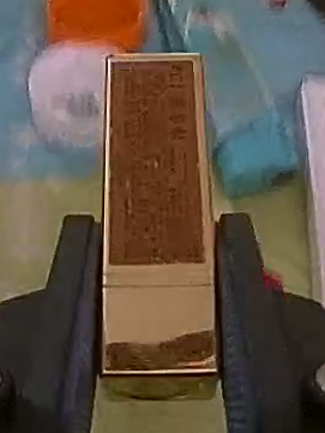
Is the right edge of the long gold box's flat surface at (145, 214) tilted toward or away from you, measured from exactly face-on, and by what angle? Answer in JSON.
{"direction": "away", "degrees": 1}
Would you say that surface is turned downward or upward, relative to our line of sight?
up
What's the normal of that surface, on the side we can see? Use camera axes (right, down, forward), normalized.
x=0.03, y=-0.45, z=-0.89
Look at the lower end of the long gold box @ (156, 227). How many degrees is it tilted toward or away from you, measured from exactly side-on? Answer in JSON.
{"direction": "toward", "degrees": 27}
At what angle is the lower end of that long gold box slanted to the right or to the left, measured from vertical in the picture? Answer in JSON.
{"direction": "none", "degrees": 0}
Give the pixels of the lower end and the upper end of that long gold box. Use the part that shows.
(157, 400) and (155, 54)
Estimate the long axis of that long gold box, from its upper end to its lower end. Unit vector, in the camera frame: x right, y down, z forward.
x=0.01, y=0.89, z=-0.45
